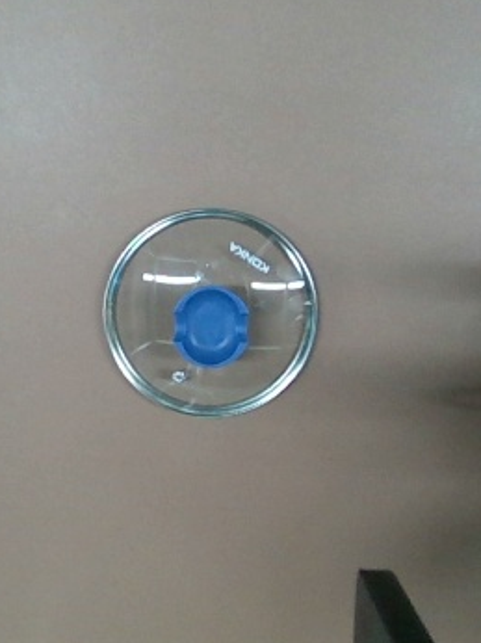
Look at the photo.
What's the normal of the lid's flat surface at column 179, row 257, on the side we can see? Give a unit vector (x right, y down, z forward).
x=0.05, y=0.20, z=-0.98
